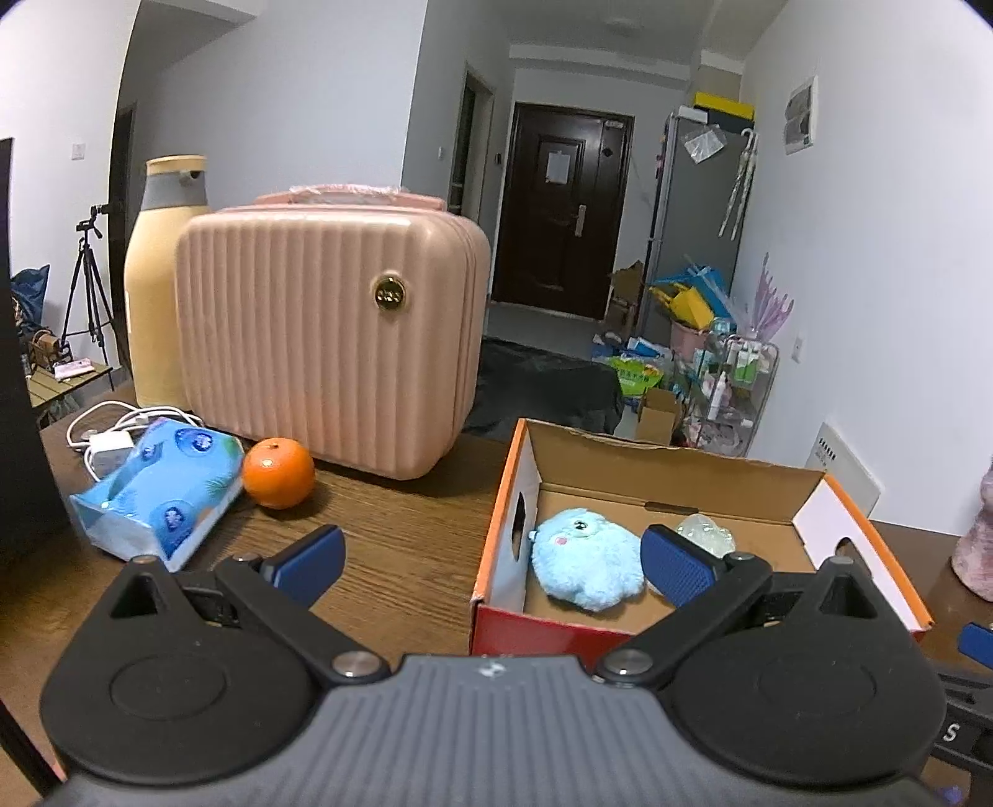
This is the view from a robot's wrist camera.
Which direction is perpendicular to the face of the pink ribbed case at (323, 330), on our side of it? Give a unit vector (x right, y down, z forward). [-0.20, 0.37, -0.91]
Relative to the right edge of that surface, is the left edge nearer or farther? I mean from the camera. farther
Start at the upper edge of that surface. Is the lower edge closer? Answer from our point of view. no
